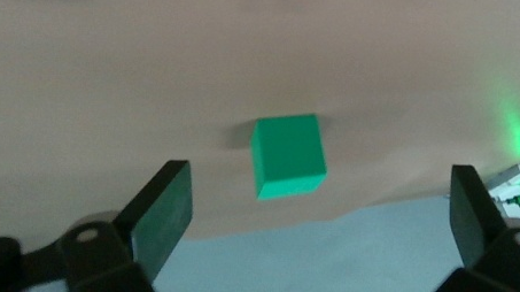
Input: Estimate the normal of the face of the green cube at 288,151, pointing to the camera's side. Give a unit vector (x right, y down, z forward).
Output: [0.10, -0.31, -0.95]
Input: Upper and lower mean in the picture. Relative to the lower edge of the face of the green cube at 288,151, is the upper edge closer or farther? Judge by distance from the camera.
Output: farther
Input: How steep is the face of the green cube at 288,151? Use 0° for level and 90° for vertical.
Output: 88°
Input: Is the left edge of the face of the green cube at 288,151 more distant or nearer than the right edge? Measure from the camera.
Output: nearer
